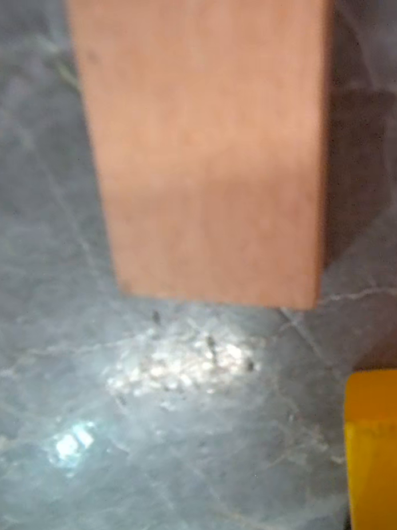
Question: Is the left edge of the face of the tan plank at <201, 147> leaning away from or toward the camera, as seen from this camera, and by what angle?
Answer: 19 deg away

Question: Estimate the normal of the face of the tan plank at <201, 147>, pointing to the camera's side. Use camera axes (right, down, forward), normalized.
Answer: [-0.34, 0.28, -0.90]

